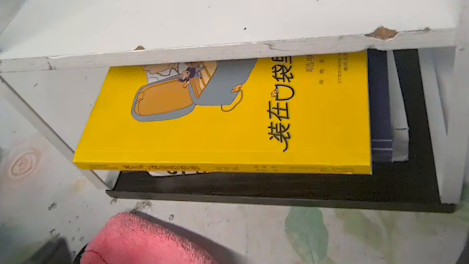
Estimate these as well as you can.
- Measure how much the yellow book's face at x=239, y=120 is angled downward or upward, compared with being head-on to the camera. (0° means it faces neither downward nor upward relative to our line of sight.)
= up by 32°
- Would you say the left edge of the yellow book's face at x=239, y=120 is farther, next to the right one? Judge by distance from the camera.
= yes
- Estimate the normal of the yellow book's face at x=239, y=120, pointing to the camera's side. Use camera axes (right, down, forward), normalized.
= x=-0.29, y=-0.49, z=-0.82
